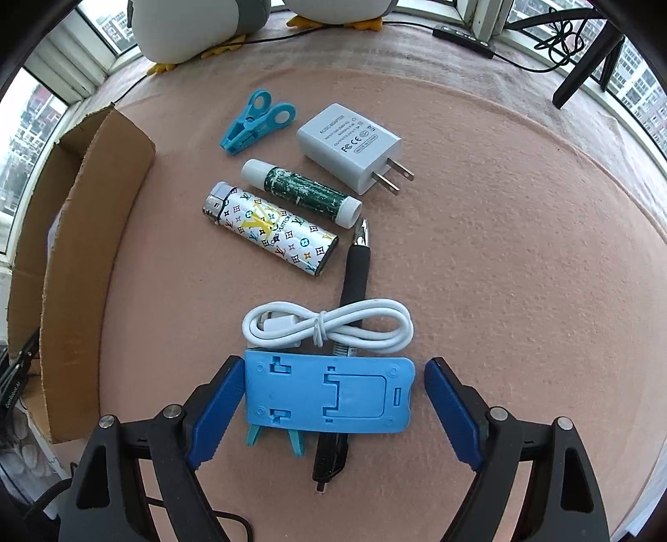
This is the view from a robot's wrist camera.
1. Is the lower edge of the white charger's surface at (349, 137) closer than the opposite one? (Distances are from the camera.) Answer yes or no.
Yes.
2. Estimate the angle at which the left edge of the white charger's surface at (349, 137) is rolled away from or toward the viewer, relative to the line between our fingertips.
6 degrees away.
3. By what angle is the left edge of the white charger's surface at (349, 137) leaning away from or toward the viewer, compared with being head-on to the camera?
4 degrees away.
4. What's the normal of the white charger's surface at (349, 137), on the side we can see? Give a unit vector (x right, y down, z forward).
[-0.11, -0.20, -0.97]
